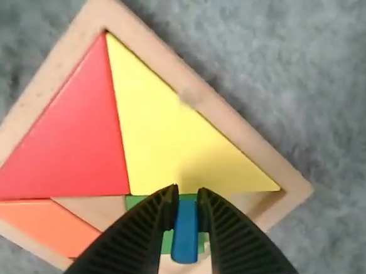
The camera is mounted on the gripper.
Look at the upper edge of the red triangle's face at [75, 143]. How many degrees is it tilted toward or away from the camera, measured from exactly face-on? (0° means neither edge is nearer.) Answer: 24° toward
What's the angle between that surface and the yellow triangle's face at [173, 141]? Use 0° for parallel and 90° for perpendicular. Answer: 1°
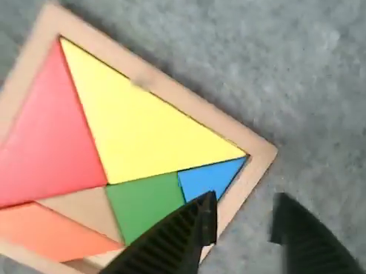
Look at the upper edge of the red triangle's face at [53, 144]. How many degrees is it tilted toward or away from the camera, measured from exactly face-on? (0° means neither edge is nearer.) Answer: 16° toward
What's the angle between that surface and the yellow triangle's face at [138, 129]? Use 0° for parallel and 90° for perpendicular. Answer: 2°
